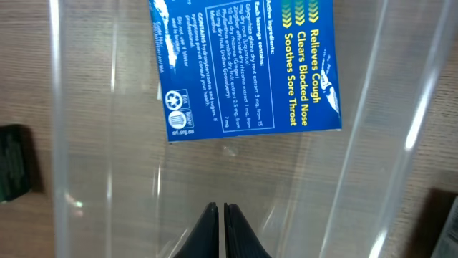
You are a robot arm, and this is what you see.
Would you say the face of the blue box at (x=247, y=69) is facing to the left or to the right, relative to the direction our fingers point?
left
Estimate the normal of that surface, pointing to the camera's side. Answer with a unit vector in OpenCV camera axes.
[-0.14, 0.25, -0.96]
